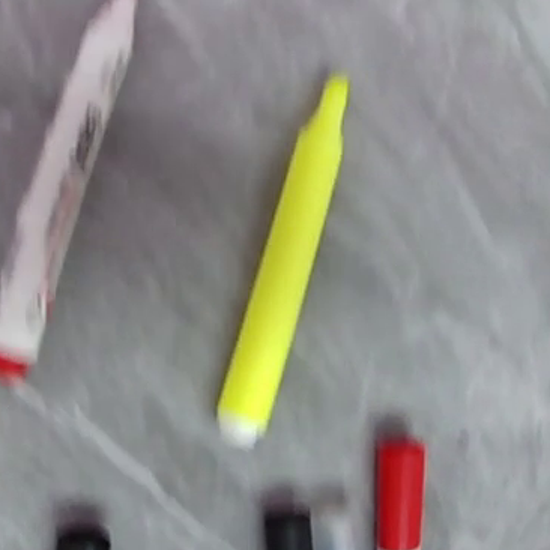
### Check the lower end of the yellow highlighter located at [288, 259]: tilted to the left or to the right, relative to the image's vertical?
Left.

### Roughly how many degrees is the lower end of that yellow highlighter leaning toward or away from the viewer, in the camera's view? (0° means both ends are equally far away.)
Toward by 15°.

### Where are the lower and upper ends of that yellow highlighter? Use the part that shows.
[234, 444] and [338, 74]

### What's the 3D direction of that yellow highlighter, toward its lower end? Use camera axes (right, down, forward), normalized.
[-0.27, 0.94, -0.20]

